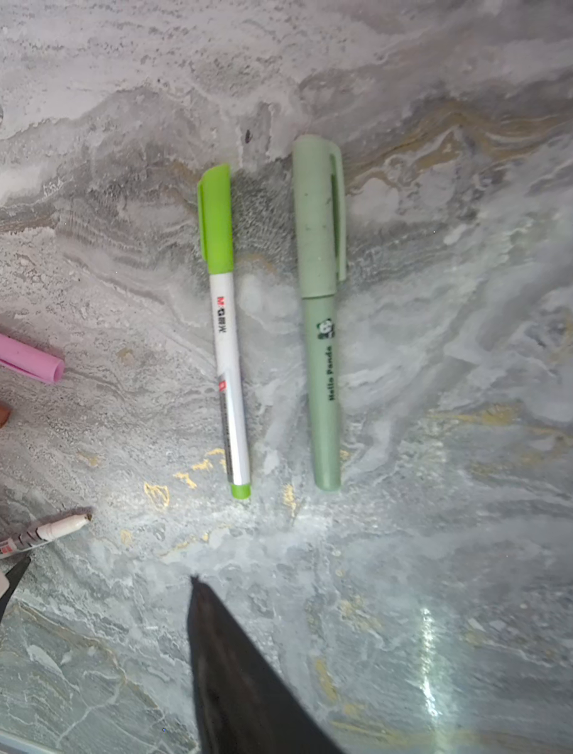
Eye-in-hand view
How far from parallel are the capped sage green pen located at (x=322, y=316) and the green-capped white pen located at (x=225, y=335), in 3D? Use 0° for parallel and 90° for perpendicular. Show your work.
Ends: upper (x=317, y=131); lower (x=326, y=491)
Axis, lower to upper (right, down, forward): (-0.03, -0.97, -0.23)
Other ends: upper (x=209, y=168); lower (x=241, y=499)
Other axis, lower to upper: (-0.06, -0.97, -0.22)
Result: 2°
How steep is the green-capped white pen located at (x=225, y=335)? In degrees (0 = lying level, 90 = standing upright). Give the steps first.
Ends: upper (x=209, y=168); lower (x=241, y=499)
Axis, lower to upper (right, down, forward): (-0.06, -0.97, -0.22)
Up: (0.00, 0.23, -0.97)
Result: 0°
